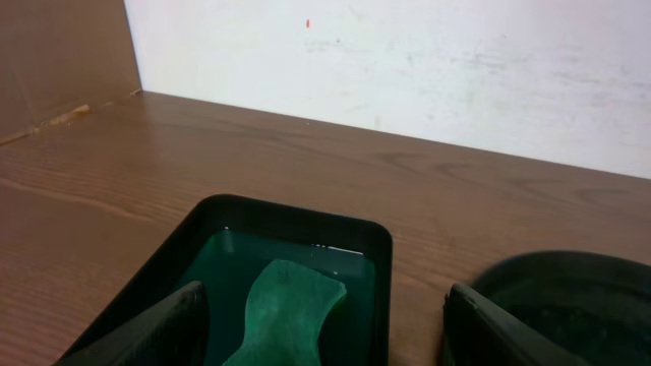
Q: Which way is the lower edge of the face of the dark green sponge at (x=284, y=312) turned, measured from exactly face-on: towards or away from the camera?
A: towards
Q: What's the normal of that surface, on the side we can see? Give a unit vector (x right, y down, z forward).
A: (0.03, -0.77, -0.63)
